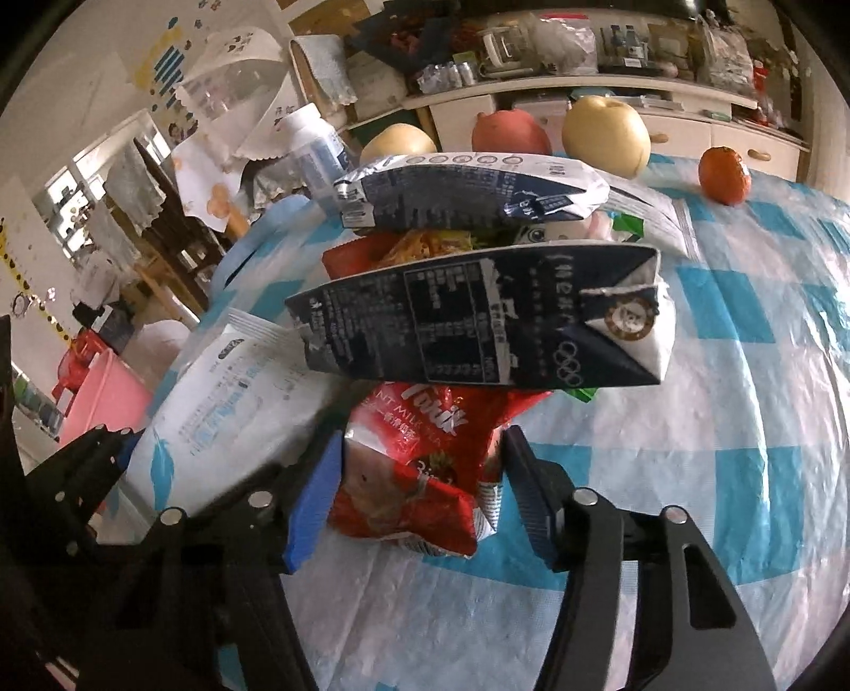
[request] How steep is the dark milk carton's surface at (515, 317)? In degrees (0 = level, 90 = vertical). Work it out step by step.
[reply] Normal (right, down, forward): (-0.56, 0.28, -0.78)
Up: (-0.32, -0.62, -0.72)
Result: 56°.
